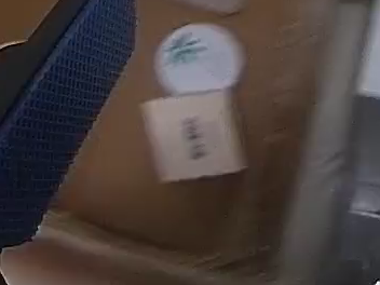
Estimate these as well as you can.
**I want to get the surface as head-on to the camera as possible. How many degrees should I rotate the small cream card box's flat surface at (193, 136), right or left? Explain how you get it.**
Normal (right, down, forward): (-0.12, 0.08, -0.99)
Result: Turn it right by 6 deg

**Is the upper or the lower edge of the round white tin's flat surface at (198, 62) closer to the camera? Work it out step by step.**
Normal (right, down, forward): (-0.15, -0.20, -0.97)
Result: The lower edge

